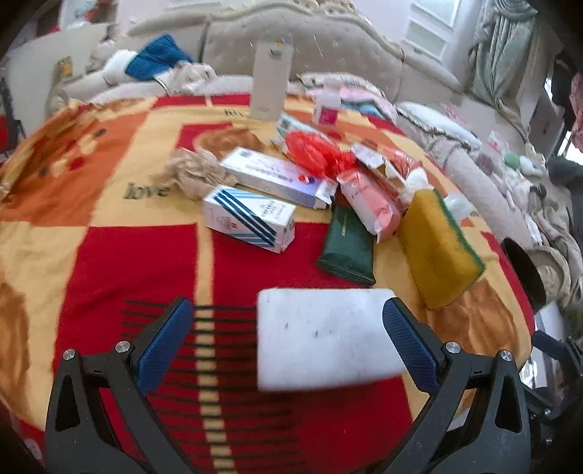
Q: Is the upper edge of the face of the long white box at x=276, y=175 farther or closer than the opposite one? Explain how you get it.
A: Normal (right, down, forward): [0.16, -0.63, -0.76]
Result: Farther
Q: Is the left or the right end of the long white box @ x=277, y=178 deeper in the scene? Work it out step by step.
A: Ends: right x=330, y=205; left x=223, y=155
Axis, left to right (right, down, forward): [0.86, 0.47, -0.17]
Result: Left
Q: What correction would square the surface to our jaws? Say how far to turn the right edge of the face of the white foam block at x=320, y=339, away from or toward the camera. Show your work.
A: Normal (right, down, forward): [0.17, -0.63, -0.76]
Line between the fingertips: [1.00, 0.01, 0.03]
Result: Turn it 8 deg toward the camera
